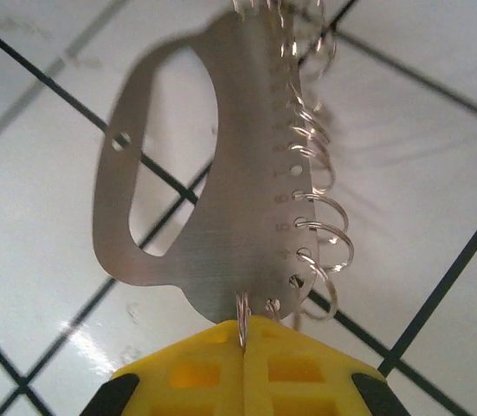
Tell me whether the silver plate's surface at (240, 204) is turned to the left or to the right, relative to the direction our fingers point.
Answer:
Left
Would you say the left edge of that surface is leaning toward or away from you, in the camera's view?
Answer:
Away
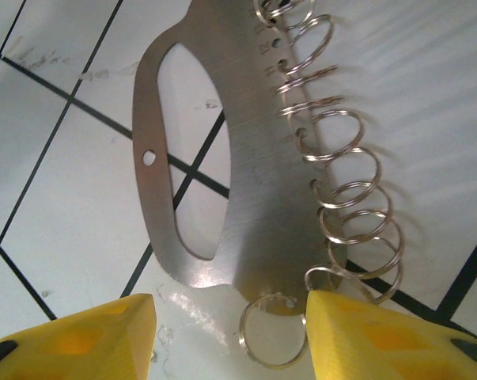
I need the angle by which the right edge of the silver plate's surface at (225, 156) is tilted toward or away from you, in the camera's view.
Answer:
27° toward
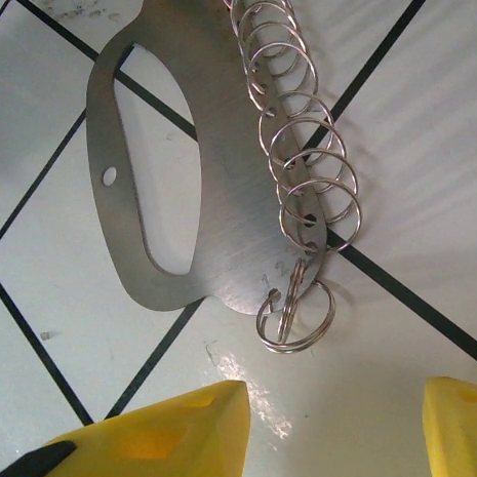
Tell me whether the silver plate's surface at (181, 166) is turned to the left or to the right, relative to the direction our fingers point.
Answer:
Left
